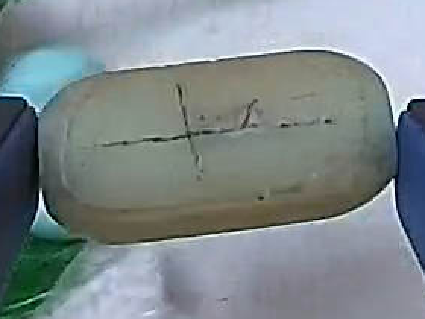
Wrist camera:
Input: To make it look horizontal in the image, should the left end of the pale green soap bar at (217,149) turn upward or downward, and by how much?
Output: turn it upward by 8°
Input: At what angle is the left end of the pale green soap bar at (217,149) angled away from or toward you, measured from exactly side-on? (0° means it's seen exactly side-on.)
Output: toward me by 8°
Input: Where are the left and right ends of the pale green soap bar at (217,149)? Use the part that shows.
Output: (40,171) and (394,122)
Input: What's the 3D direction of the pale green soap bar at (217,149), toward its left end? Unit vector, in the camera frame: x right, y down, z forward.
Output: [-0.98, 0.14, -0.13]
